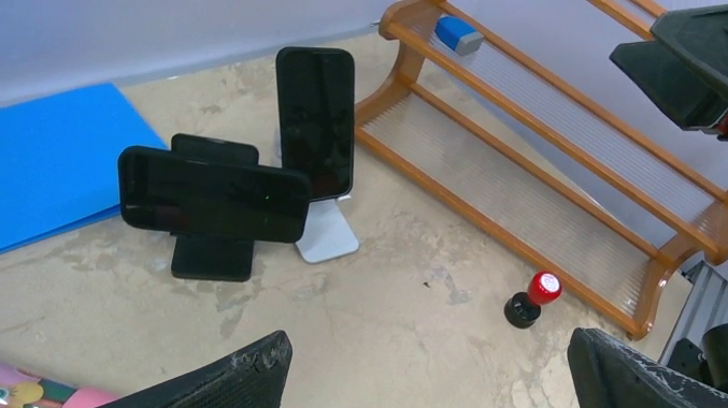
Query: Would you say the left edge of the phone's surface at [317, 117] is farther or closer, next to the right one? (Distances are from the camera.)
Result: closer
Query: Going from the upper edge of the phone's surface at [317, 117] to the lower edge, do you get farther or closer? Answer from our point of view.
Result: farther
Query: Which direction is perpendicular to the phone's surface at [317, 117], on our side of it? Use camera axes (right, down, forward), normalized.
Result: x=0.47, y=0.38, z=-0.80
